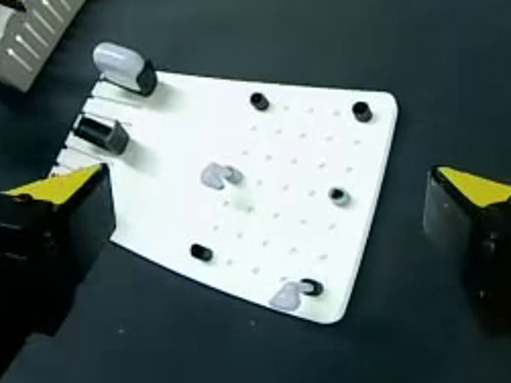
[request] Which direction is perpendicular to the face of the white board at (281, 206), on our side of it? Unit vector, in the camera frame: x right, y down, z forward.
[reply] x=-0.41, y=-0.31, z=-0.85
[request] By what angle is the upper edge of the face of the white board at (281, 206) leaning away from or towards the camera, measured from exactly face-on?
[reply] 17° away
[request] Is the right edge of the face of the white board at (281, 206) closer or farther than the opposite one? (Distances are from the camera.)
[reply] Closer
